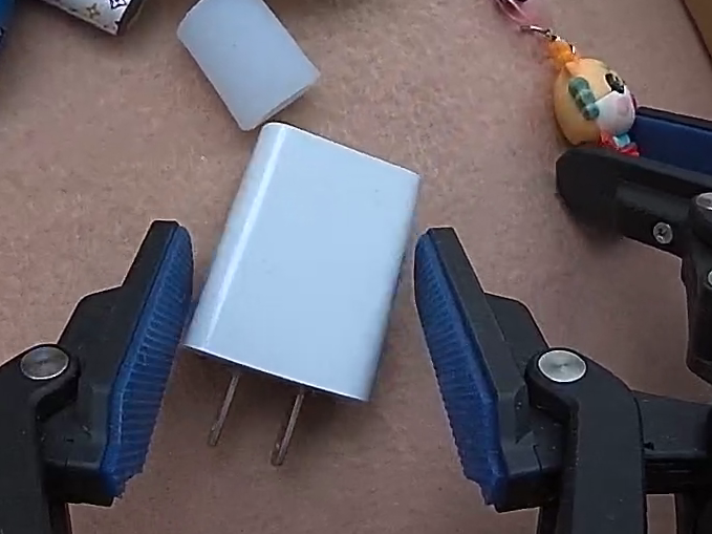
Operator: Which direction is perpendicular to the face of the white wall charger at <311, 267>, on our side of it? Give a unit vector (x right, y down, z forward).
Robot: [0.32, -0.19, -0.93]
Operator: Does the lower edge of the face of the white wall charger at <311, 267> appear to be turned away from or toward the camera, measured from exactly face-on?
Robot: Toward
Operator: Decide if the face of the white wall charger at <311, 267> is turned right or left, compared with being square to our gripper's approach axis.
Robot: Right
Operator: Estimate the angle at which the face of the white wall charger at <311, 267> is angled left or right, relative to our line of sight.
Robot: Right by 15 deg
